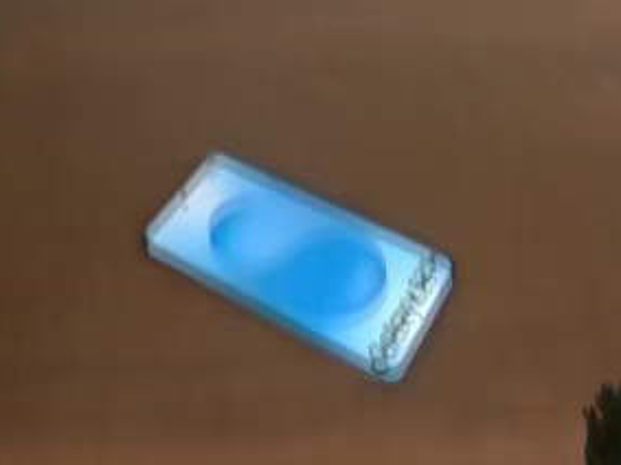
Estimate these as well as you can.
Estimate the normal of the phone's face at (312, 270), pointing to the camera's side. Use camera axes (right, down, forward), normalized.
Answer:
(-0.04, -0.58, -0.81)
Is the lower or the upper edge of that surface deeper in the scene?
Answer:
Upper
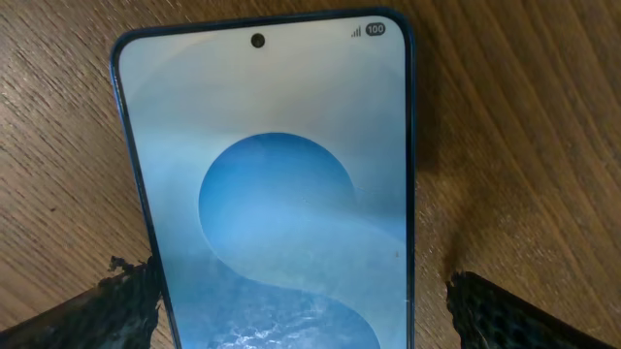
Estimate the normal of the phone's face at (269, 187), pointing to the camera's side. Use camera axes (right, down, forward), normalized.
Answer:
(0.00, 0.23, -0.97)
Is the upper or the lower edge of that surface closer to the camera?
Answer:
Upper
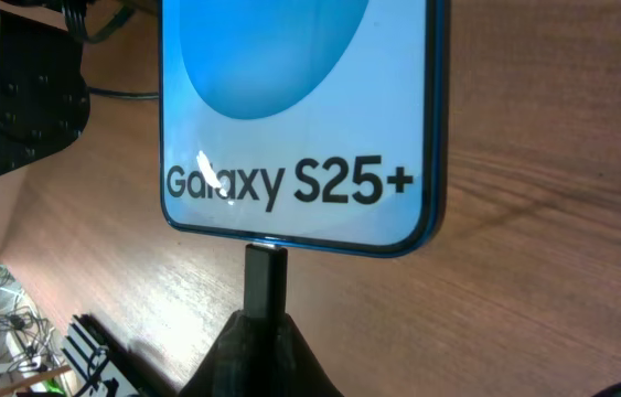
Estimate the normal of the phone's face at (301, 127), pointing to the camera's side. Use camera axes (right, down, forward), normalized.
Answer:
(-0.46, 0.01, -0.89)
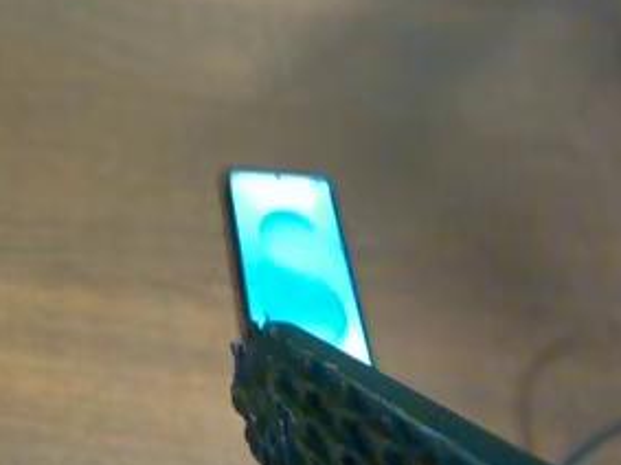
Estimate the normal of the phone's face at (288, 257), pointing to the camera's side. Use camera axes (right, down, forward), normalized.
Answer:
(0.43, -0.40, -0.81)
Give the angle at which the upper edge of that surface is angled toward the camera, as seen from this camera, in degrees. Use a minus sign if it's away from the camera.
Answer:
-24
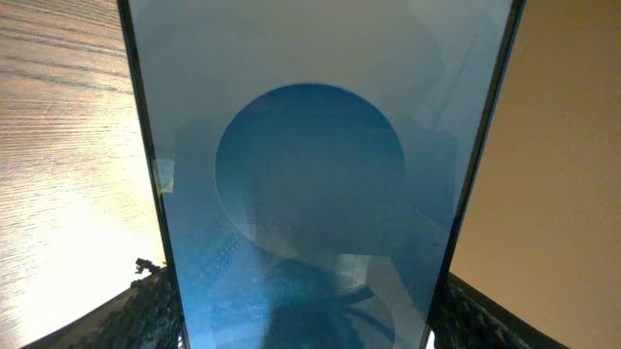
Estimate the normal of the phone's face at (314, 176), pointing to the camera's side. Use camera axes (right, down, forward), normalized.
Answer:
(0.03, 0.36, -0.93)
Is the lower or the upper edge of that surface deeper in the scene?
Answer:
Lower
